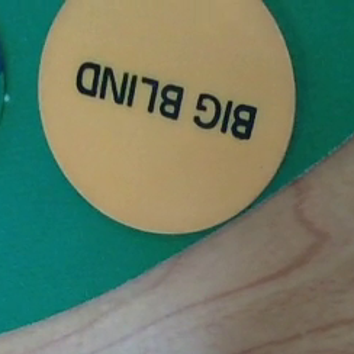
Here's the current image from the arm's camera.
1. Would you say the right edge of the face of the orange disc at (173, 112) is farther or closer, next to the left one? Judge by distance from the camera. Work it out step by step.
Normal (right, down, forward): [-0.28, 0.00, -0.96]
Result: closer
